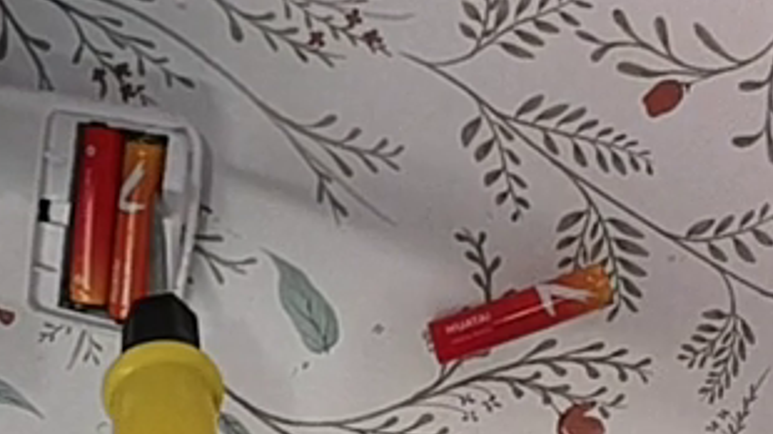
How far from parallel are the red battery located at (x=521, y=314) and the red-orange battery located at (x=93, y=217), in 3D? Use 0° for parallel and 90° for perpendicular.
63°
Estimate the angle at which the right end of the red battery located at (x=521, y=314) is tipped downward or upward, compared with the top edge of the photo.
up by 20°
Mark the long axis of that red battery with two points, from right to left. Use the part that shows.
(x=610, y=281) and (x=432, y=345)
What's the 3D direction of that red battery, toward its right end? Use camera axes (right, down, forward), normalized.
(0.94, -0.32, -0.05)
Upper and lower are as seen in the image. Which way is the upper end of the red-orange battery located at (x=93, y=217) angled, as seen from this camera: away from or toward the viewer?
toward
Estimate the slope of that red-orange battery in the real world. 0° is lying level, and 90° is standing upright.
5°
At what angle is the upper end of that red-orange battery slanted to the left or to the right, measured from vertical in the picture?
right by 6°
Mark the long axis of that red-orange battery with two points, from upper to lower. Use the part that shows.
(x=103, y=125) and (x=84, y=308)
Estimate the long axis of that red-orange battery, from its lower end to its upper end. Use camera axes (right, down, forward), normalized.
(0.14, -0.98, -0.14)
